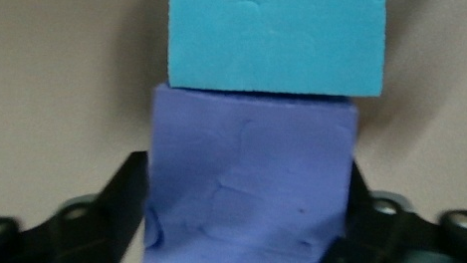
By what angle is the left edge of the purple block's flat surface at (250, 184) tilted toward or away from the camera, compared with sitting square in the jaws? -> Away from the camera by 5°
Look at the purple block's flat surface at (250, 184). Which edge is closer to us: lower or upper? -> The upper edge
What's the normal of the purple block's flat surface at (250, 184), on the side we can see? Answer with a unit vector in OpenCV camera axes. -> [-0.15, 0.37, -0.92]
